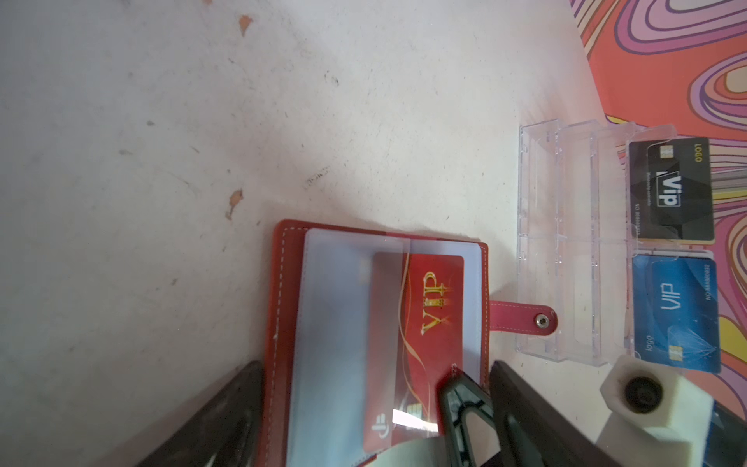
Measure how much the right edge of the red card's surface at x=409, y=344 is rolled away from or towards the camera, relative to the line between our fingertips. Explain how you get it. Normal (right, down, forward): (0.52, -0.03, -0.85)
Line between the fingertips: (1.00, 0.00, 0.00)
Result: 31° away
